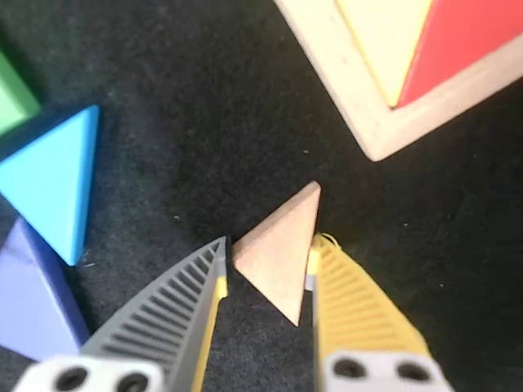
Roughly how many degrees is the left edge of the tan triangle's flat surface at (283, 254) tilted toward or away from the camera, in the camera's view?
toward the camera by 3°
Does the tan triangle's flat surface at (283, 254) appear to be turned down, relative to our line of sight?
yes
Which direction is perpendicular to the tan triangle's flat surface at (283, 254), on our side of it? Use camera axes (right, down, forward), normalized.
[0.00, 0.42, -0.91]
